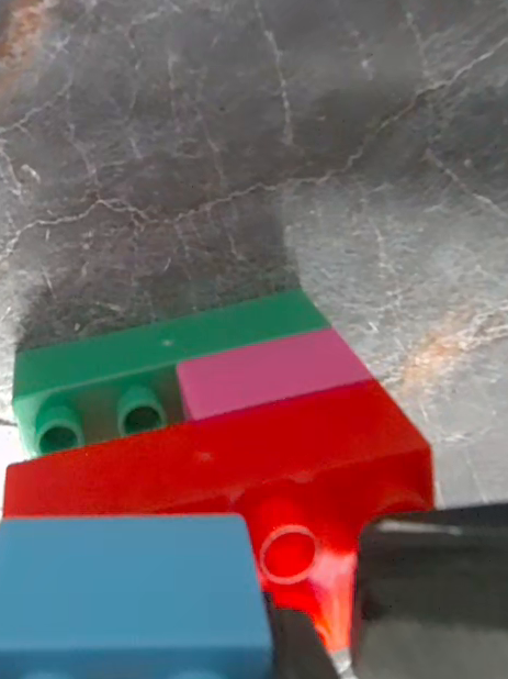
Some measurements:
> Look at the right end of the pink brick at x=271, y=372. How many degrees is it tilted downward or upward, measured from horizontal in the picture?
up by 13 degrees
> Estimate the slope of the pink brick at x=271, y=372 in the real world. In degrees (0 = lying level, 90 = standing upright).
2 degrees
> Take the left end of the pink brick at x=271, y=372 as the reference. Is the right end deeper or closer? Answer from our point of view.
deeper
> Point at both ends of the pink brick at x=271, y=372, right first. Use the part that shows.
x=365, y=349 and x=180, y=394
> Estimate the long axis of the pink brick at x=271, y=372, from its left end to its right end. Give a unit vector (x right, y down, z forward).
x=0.95, y=-0.22, z=0.22
